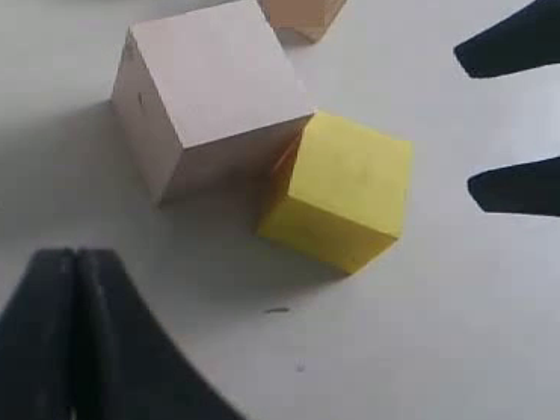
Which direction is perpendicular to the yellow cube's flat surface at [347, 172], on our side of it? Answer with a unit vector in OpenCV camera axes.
x=0.31, y=-0.38, z=-0.87
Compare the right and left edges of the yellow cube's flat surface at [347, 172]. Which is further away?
right
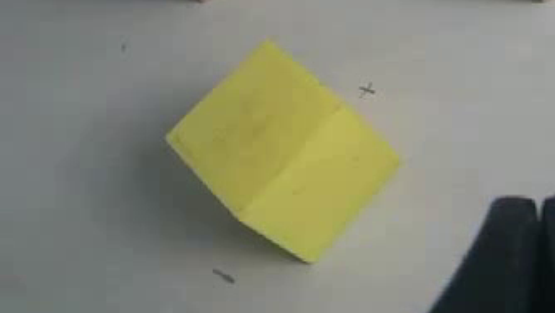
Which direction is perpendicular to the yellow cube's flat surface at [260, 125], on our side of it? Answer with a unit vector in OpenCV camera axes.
x=-0.53, y=-0.39, z=-0.76
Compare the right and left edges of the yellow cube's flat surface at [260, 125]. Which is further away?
left
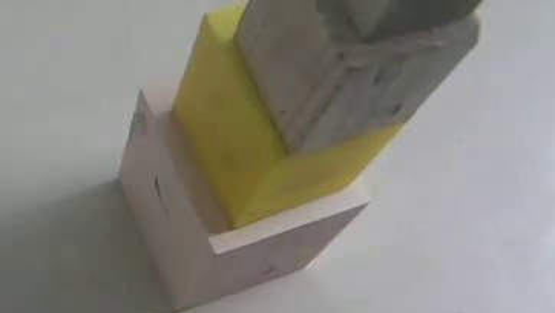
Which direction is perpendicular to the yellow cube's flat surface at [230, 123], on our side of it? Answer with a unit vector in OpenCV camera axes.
x=-0.81, y=0.30, z=-0.51
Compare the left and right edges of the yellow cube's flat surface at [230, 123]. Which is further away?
left
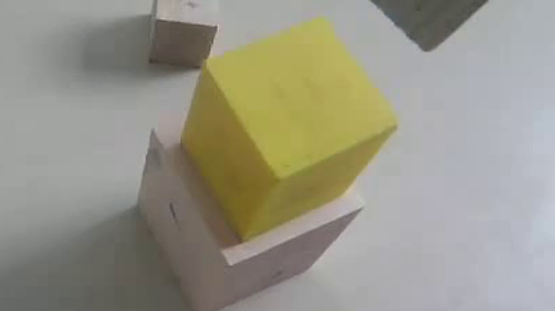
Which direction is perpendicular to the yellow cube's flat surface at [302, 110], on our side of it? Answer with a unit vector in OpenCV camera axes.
x=0.28, y=-0.49, z=-0.83
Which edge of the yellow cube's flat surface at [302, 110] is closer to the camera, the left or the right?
left
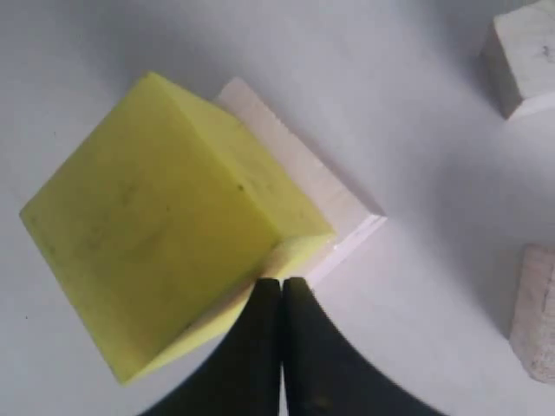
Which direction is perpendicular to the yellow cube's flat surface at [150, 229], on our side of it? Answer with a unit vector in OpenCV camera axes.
x=-0.39, y=-0.03, z=-0.92
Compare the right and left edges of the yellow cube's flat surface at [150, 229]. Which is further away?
left
